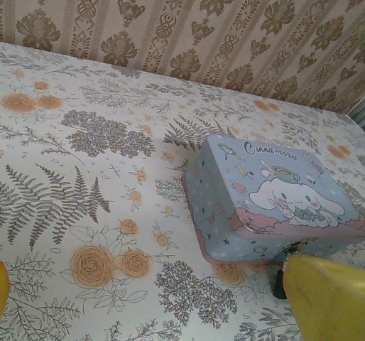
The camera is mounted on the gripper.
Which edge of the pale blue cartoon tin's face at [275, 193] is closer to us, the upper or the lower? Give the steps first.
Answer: Normal (right, down, forward): (0.42, -0.64, -0.65)
Result: Lower
